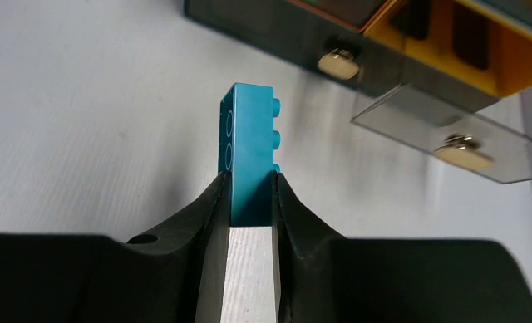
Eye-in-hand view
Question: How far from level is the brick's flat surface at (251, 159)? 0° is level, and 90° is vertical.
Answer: 6°

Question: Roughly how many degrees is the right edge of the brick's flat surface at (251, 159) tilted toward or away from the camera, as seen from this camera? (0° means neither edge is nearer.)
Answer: 15° away

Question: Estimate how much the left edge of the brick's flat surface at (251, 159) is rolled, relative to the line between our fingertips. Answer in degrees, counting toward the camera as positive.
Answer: 17

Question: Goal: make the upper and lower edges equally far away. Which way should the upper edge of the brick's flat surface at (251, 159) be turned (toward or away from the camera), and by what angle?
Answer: turn it 9° toward the camera

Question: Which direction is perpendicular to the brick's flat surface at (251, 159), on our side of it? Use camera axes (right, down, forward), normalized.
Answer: (0.29, -0.14, -0.95)

